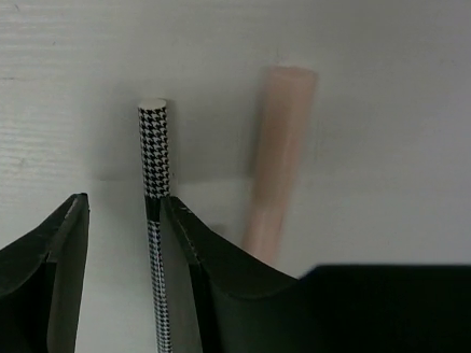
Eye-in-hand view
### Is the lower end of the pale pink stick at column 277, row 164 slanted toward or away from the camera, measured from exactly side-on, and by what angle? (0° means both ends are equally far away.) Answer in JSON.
{"direction": "away", "degrees": 30}

